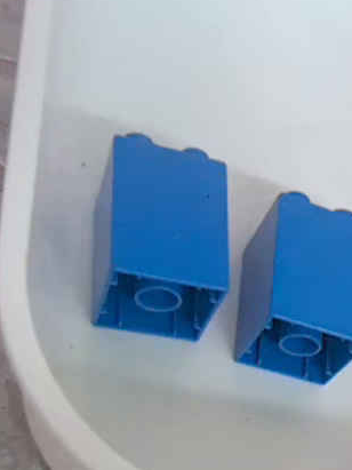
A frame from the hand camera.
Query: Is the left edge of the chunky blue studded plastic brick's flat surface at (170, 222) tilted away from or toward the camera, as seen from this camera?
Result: toward the camera
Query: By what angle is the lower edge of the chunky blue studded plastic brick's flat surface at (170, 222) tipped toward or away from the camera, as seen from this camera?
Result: toward the camera by 33°
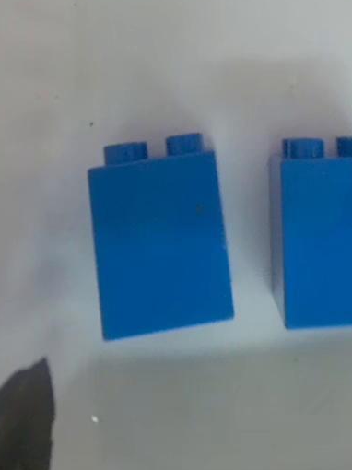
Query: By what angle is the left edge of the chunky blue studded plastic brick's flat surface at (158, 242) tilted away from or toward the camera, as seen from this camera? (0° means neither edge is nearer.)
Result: away from the camera by 6°
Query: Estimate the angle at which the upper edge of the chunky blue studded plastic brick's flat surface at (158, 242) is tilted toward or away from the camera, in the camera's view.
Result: toward the camera by 8°
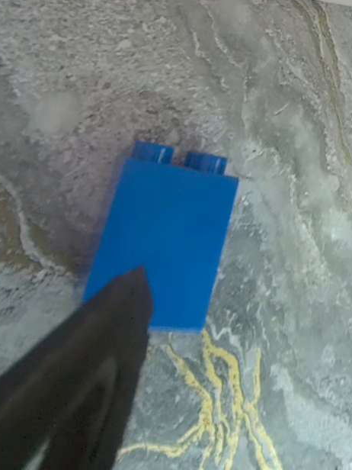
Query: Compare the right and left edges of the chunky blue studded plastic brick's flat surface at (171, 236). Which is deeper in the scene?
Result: the right edge
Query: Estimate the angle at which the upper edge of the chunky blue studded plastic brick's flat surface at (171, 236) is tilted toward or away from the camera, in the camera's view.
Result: toward the camera by 10°
